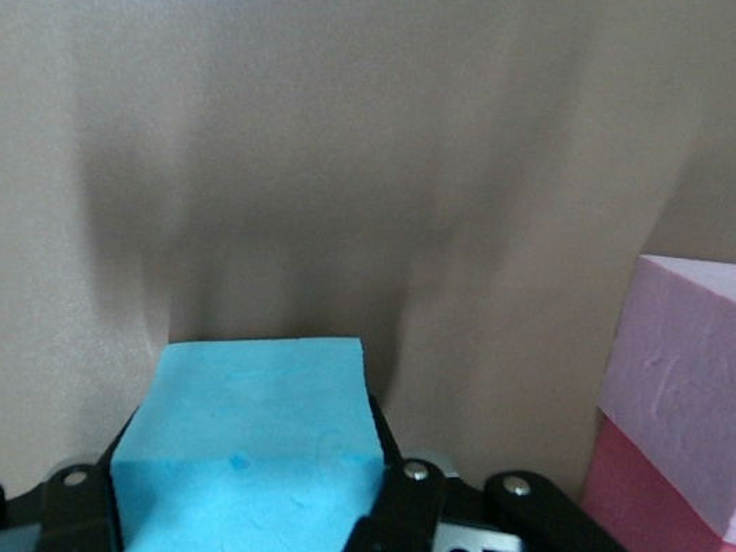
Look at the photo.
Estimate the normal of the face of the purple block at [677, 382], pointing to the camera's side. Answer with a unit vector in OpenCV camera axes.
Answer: (-0.98, -0.09, -0.15)
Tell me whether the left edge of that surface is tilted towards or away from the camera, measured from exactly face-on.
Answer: Away from the camera.
